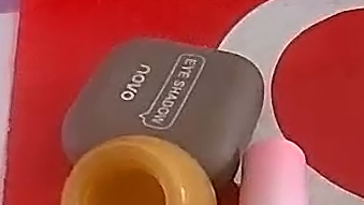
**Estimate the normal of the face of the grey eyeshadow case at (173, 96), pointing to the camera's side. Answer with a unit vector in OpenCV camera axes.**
[-0.02, -0.73, -0.68]

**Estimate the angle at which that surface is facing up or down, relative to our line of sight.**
47 degrees up.

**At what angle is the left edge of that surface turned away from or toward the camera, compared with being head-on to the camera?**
2 degrees away.

